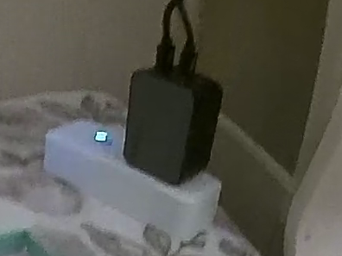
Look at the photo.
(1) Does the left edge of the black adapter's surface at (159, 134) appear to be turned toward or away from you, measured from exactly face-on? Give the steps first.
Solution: Normal (right, down, forward): [-0.47, 0.26, -0.84]
Result: away from me
